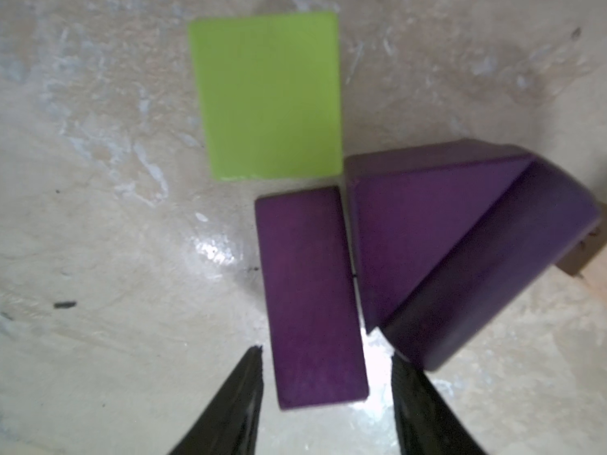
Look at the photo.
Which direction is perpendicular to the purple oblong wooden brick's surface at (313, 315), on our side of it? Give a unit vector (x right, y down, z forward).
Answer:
[-0.18, 0.13, -0.97]
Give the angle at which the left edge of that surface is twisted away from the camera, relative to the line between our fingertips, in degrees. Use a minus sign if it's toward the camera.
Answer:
5
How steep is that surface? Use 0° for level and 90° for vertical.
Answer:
16°
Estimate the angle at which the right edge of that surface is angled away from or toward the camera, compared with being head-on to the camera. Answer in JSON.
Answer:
{"direction": "toward", "degrees": 9}
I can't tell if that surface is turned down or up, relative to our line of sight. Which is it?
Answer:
Down
